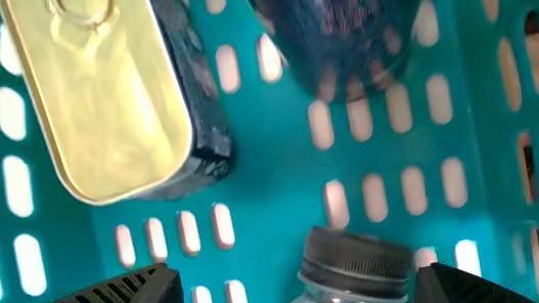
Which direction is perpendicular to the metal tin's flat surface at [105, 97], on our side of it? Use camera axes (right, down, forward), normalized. [-0.25, -0.16, -0.96]
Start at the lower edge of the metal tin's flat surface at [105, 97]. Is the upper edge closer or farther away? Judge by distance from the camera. farther away
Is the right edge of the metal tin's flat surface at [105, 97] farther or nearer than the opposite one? nearer
